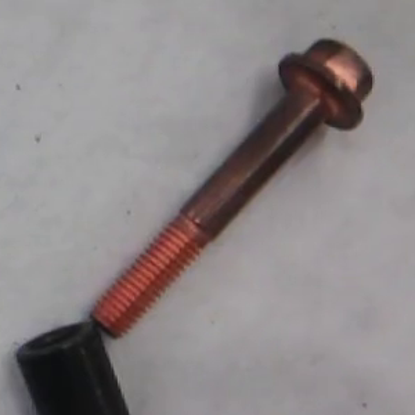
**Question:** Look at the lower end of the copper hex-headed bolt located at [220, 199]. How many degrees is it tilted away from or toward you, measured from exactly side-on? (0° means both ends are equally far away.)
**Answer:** toward me by 3°

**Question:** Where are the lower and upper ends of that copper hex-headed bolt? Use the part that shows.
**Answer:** [103, 328] and [355, 51]

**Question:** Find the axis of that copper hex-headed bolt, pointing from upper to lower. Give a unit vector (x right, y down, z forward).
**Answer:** (-0.67, 0.74, -0.02)

